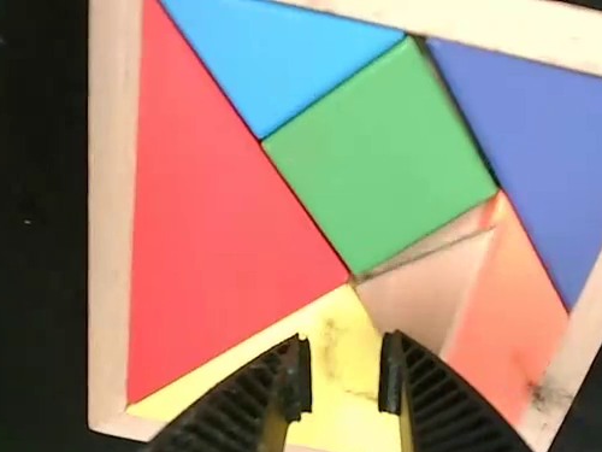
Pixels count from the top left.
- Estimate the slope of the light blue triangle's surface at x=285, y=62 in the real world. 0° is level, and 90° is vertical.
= 1°
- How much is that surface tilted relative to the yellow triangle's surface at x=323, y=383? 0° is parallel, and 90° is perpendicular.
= 3°
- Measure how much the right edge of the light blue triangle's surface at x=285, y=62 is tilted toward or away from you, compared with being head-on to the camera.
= 6° toward
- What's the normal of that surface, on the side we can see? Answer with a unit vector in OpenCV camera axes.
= (-0.08, 0.29, -0.95)
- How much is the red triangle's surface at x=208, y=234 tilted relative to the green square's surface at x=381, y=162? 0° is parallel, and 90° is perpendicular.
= 1°
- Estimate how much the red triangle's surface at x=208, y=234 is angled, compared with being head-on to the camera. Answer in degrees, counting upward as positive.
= -19
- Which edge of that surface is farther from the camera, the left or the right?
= left
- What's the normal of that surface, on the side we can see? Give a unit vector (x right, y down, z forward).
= (-0.09, 0.30, -0.95)
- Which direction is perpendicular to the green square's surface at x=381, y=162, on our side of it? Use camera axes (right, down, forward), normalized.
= (-0.10, 0.30, -0.95)
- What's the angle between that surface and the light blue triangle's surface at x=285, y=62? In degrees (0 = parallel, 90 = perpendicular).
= 1°
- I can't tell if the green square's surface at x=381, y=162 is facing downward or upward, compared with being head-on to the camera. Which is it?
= down
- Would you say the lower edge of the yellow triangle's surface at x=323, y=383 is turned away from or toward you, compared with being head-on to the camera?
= away
